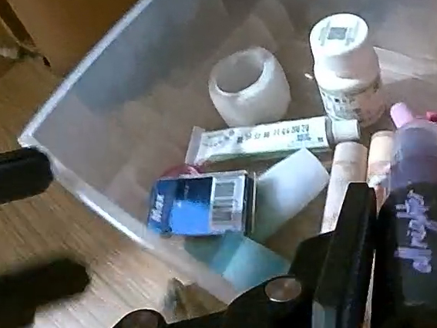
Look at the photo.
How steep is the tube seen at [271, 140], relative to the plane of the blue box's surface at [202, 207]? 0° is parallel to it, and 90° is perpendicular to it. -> 1 degree
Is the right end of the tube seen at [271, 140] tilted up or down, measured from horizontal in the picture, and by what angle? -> up by 8 degrees
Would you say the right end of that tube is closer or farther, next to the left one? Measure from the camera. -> closer
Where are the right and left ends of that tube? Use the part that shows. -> [358, 127] and [184, 152]
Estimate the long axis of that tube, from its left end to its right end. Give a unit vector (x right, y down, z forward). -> x=0.89, y=-0.12, z=-0.45
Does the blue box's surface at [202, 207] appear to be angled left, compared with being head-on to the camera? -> yep
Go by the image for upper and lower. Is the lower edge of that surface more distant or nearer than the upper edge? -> nearer
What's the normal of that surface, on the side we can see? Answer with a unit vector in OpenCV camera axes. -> x=-0.43, y=-0.44, z=-0.79
